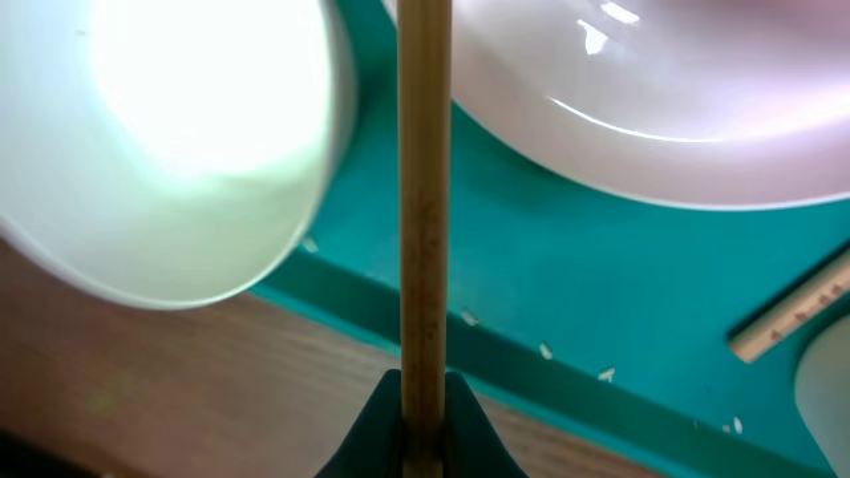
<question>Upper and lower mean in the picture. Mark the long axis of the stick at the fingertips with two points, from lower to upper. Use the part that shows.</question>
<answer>423,477 and 426,0</answer>
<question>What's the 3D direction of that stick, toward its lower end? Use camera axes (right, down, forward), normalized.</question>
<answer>(-0.01, 0.95, 0.32)</answer>
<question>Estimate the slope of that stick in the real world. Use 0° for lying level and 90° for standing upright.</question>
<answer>2 degrees.</answer>
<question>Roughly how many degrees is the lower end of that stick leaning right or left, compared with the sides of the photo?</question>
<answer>0 degrees.</answer>
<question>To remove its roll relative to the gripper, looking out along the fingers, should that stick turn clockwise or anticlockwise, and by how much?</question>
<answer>0 degrees.</answer>
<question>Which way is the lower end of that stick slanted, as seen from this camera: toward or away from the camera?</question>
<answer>Away from the camera.</answer>
